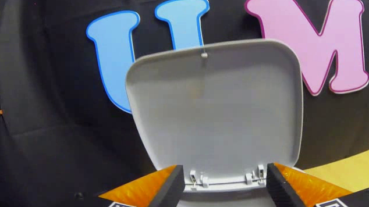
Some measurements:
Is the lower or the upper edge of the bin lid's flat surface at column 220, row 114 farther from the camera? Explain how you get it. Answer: Normal (right, down, forward): x=-0.16, y=0.35, z=-0.92
Result: The lower edge
